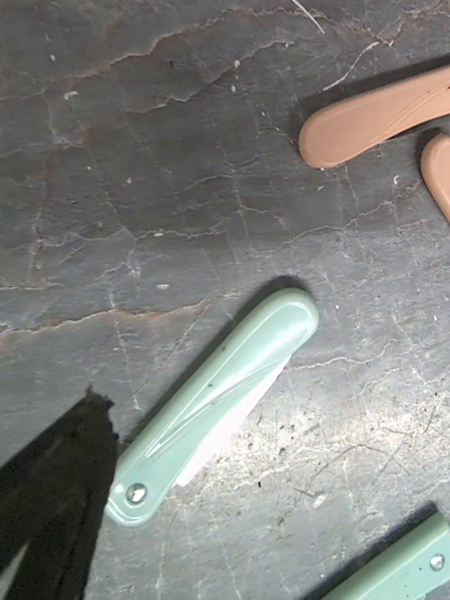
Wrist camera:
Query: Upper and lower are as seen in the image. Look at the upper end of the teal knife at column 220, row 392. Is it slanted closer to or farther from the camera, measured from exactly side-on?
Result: Closer
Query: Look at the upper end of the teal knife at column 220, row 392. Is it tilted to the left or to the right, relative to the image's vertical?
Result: Right
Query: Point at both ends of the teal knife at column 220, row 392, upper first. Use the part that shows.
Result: column 304, row 291 and column 113, row 521
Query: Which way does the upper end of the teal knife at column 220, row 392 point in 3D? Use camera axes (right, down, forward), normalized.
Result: (0.66, -0.72, -0.20)
